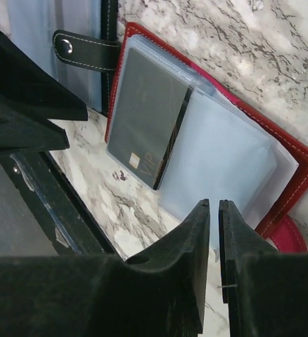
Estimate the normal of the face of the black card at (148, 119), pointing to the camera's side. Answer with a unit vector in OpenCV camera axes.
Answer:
x=-0.68, y=0.34, z=-0.65
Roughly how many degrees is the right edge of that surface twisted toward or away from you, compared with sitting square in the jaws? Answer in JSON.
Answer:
{"direction": "toward", "degrees": 29}
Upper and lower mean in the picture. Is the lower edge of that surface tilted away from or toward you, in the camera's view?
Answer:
Away.
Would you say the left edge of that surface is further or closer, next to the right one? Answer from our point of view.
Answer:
Further.
